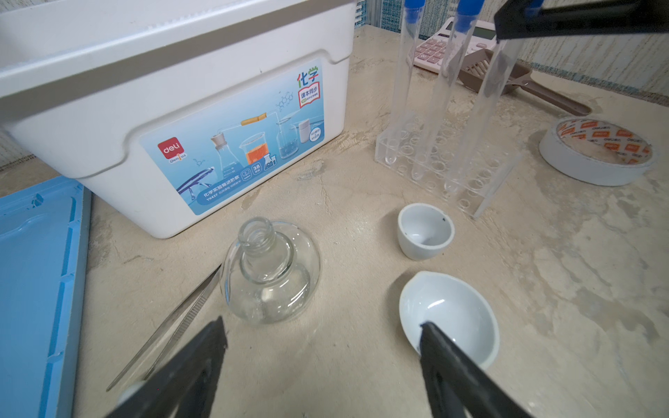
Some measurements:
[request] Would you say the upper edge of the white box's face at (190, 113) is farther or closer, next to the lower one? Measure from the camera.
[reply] Closer.
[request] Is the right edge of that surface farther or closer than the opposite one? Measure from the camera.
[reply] Farther.
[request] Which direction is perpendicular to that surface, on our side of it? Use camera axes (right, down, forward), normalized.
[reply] [0.65, 0.64, -0.41]
